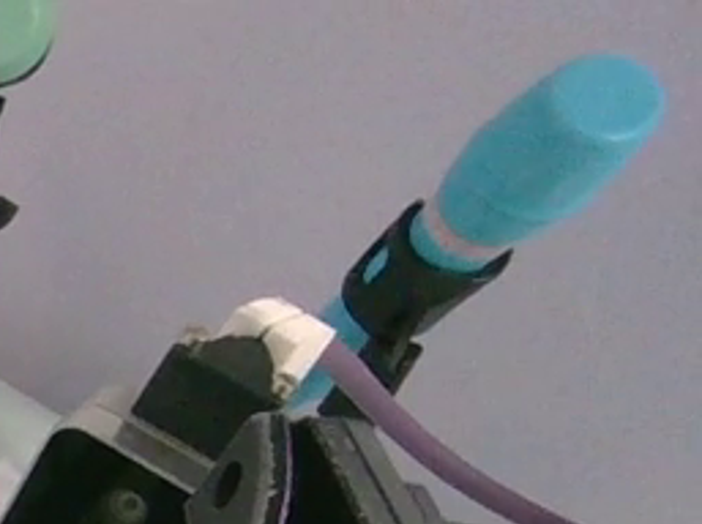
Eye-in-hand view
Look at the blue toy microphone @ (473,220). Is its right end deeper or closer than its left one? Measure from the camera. Closer.
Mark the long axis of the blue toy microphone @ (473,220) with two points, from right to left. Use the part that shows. (645,67) and (334,345)
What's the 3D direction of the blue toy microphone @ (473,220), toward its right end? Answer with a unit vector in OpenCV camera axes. x=0.46, y=-0.53, z=-0.71
